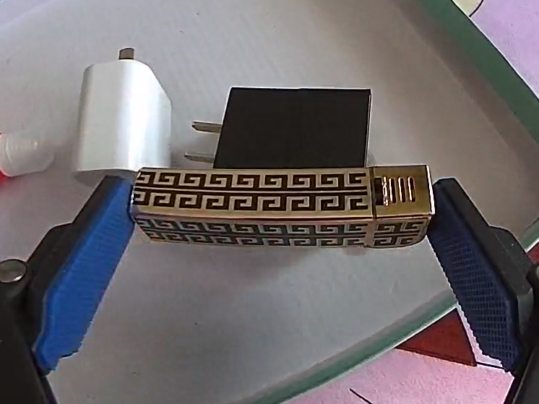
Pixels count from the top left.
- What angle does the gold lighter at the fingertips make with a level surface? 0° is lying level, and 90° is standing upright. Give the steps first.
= Ends: left column 130, row 207; right column 433, row 203
Axis, right to left (right, down, forward): [-0.99, 0.01, 0.13]
Up: [-0.11, -0.27, -0.96]
Result: 1°
